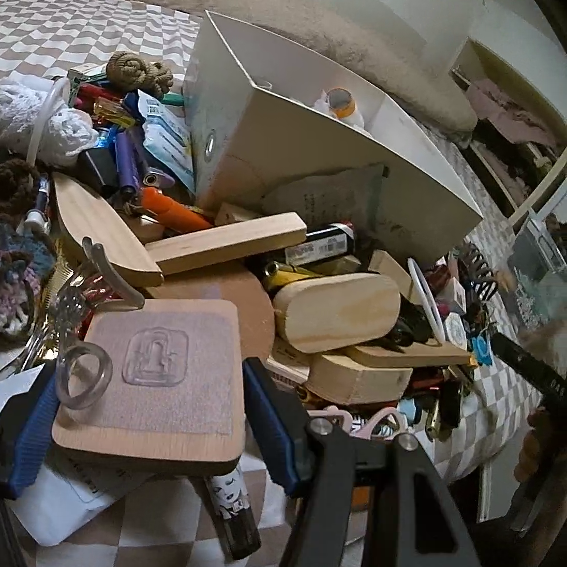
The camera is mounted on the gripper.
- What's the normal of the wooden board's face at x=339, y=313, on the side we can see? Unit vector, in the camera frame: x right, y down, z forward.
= x=0.38, y=0.09, z=-0.92
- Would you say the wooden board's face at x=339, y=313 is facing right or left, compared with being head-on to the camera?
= Right
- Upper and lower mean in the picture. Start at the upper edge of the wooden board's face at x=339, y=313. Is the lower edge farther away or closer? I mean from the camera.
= Farther away
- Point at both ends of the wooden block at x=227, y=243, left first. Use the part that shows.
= x=149, y=261 and x=305, y=225
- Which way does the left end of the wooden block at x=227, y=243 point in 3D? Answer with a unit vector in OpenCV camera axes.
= x=-0.91, y=0.23, z=-0.35
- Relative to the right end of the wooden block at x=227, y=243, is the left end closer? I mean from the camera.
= Yes
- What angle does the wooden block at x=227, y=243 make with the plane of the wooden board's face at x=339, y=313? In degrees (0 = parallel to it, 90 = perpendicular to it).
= 0 deg
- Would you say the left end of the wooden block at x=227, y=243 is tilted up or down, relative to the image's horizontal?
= Down
